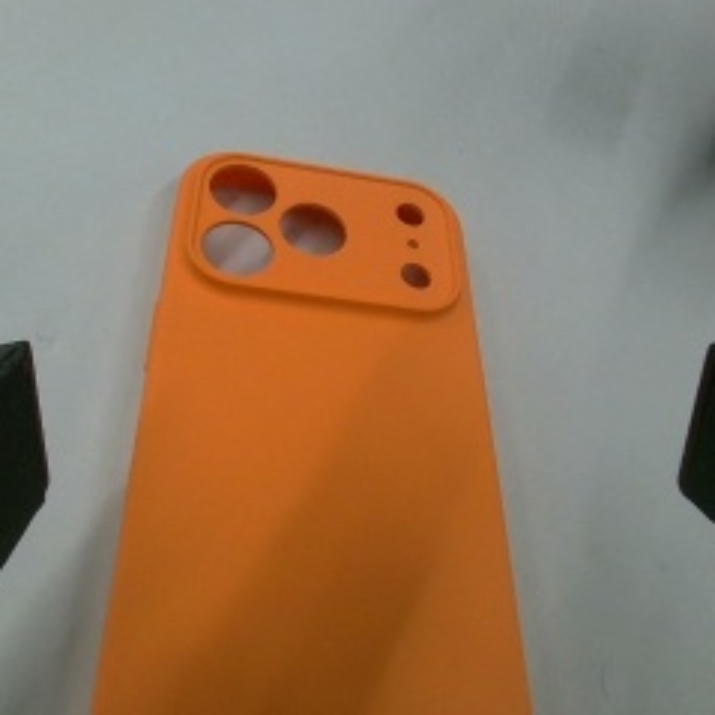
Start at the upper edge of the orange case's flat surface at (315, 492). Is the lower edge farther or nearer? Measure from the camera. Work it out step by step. Normal (right, down, forward): (0.26, -0.50, -0.82)
Result: Nearer
